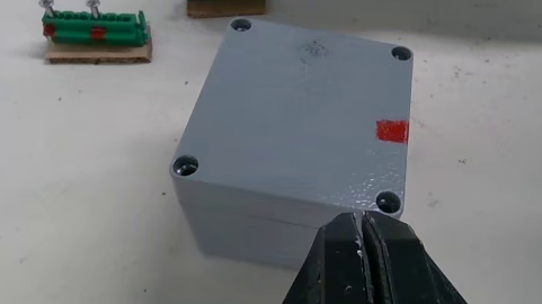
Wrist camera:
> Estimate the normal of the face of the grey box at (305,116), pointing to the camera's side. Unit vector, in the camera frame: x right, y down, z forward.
[0.00, -0.60, -0.80]
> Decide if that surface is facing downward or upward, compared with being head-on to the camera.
Up
